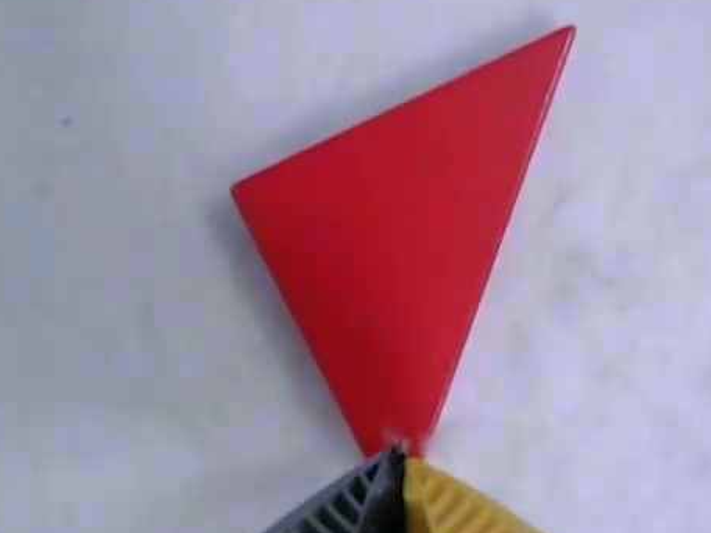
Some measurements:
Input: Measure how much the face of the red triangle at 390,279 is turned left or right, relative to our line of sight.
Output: 5 deg left
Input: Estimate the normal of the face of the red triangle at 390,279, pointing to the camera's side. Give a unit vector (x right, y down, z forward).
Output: x=-0.14, y=-0.01, z=-0.99
